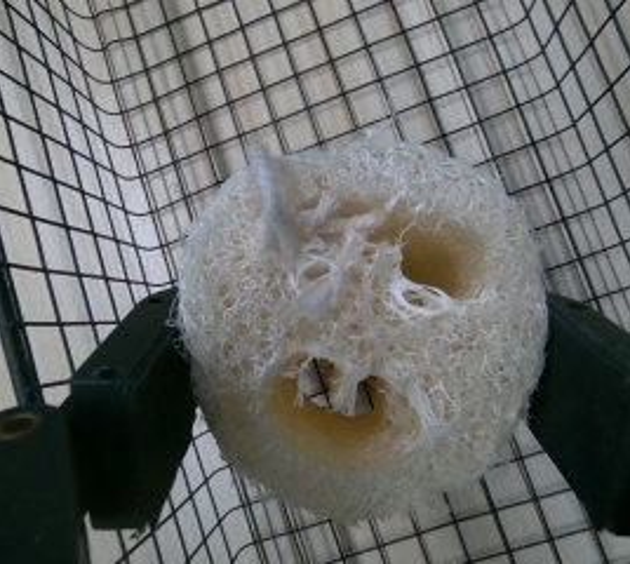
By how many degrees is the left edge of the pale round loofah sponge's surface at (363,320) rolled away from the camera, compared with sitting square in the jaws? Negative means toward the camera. -1
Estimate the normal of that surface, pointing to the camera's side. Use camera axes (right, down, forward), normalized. [0.04, -0.05, -1.00]
